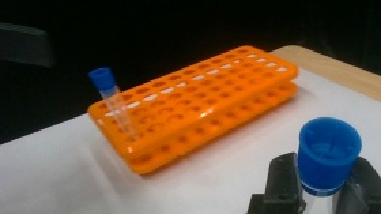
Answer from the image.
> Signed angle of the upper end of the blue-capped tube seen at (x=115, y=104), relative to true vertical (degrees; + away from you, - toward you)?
-6
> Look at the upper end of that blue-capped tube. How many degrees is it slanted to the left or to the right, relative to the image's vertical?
25° left
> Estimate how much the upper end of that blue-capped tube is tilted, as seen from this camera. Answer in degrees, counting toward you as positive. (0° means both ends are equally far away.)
32
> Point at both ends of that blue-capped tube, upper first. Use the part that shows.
(x=98, y=68) and (x=131, y=138)
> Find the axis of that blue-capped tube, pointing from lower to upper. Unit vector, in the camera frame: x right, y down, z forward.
(-0.18, -0.80, -0.57)
